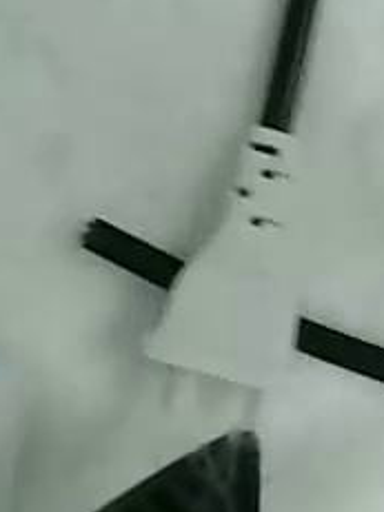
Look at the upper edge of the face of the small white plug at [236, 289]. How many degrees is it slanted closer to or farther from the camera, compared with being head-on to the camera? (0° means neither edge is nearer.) 0 degrees
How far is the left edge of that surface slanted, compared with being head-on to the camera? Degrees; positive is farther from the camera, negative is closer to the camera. 4
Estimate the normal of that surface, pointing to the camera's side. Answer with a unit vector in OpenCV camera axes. (-0.11, -0.03, -0.99)
